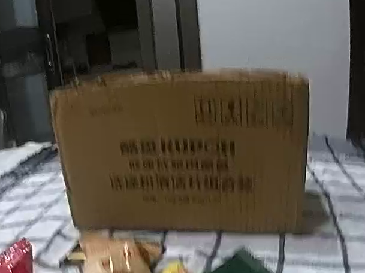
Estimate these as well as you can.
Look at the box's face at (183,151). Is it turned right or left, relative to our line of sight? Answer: Left
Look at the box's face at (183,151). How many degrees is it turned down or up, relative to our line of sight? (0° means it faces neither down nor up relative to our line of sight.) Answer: Down by 17 degrees
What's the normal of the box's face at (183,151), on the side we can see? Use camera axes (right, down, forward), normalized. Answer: [-0.18, 0.25, -0.95]
